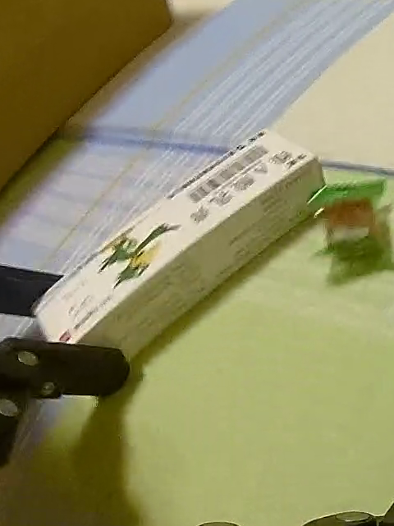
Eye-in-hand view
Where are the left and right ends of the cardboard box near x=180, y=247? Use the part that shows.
x=56, y=352 and x=313, y=152

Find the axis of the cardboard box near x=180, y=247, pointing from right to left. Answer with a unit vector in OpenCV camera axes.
[-0.79, 0.59, -0.17]

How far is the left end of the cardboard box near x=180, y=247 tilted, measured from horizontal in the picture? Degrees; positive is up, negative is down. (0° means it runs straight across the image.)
-38

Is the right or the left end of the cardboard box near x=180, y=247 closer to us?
Left.

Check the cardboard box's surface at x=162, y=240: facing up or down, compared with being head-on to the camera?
Up.

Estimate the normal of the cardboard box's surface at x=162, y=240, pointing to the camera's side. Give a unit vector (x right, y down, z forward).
[-0.37, -0.66, -0.65]

